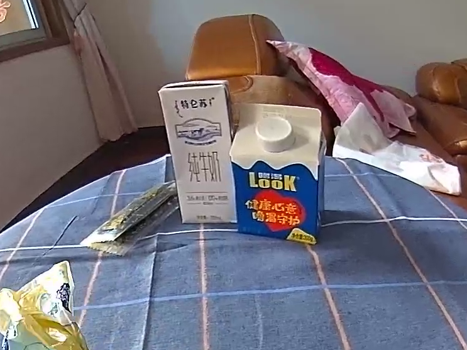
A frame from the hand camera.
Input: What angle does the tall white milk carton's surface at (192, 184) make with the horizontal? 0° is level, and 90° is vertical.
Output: 87°
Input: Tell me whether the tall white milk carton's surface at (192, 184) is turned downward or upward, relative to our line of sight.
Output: down
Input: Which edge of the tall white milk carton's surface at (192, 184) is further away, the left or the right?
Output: left
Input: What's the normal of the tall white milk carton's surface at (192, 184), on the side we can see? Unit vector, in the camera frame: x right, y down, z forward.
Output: (-0.08, 0.34, -0.94)
